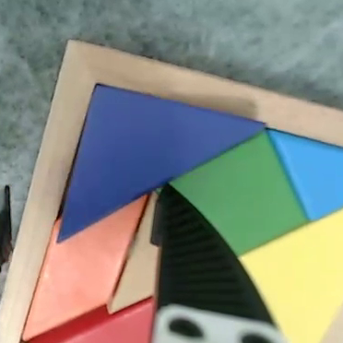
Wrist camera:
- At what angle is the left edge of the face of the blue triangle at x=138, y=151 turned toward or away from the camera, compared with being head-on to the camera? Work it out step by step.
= Normal (right, down, forward): [0.20, 0.36, -0.91]
Result: Toward by 8 deg.
